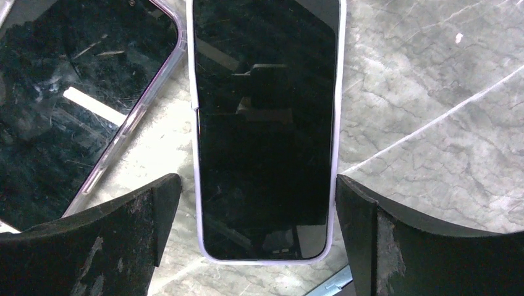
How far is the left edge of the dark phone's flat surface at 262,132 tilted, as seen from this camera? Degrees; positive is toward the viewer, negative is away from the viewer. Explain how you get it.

Normal (right, down, forward): x=0.02, y=0.23, z=-0.97
Result: 1

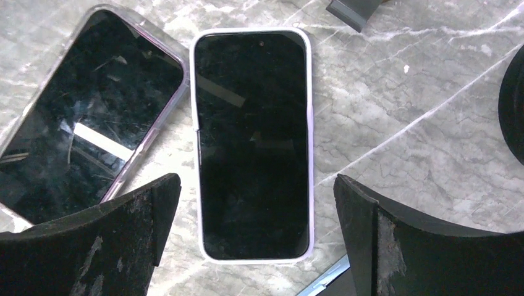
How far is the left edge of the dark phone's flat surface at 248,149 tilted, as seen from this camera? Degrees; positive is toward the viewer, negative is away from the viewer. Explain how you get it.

Normal (right, down, forward): x=-0.01, y=0.10, z=-1.00
Result: -4

